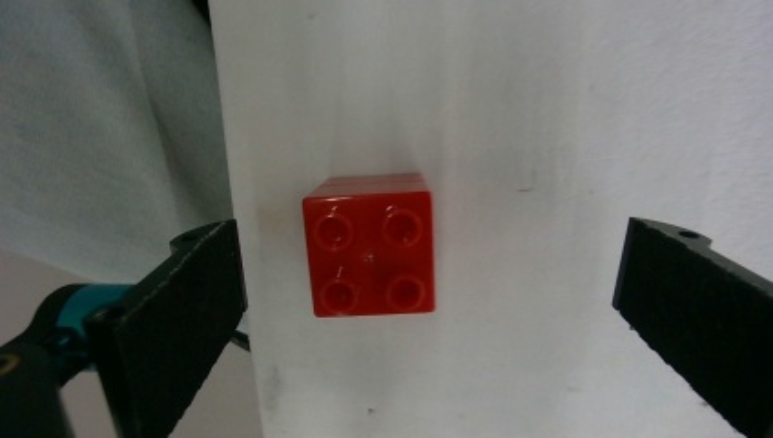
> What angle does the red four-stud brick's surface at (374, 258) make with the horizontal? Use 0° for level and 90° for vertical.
2 degrees
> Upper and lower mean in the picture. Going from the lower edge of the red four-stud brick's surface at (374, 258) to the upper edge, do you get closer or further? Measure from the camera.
closer
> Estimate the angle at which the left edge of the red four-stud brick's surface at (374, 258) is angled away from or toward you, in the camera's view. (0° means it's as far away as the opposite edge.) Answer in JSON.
{"direction": "away", "degrees": 2}
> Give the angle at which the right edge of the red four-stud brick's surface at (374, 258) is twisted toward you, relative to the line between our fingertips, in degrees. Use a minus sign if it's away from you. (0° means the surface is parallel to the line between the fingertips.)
1
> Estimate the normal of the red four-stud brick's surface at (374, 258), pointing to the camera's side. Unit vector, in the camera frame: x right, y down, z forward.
x=-0.01, y=0.22, z=-0.98
